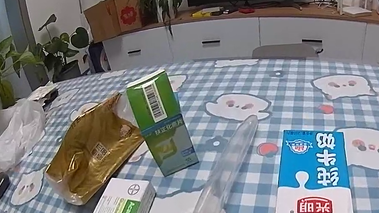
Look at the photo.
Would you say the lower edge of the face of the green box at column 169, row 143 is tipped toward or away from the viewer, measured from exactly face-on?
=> Away.
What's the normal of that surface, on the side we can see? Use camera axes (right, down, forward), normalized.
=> (0.27, 0.47, -0.84)
